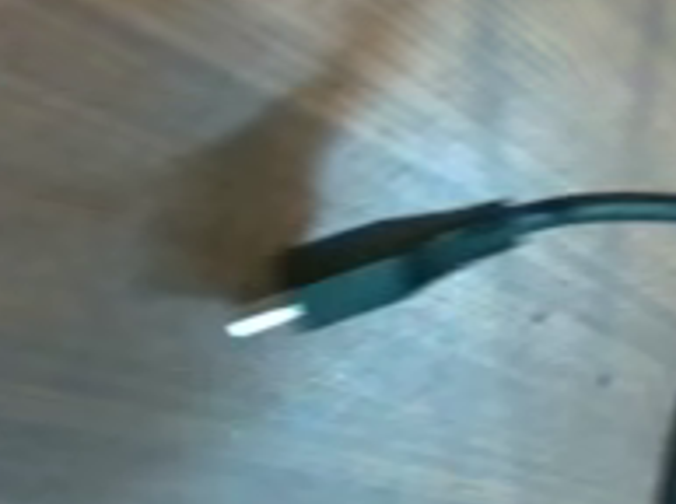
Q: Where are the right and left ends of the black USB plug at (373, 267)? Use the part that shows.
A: (511, 213) and (226, 324)
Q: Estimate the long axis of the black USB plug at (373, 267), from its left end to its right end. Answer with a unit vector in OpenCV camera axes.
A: (0.83, -0.32, 0.46)
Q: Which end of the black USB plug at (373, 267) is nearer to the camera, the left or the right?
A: left
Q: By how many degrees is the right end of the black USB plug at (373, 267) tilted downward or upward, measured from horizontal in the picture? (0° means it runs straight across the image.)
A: up by 21°
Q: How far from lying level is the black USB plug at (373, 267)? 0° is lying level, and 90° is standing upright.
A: 0°
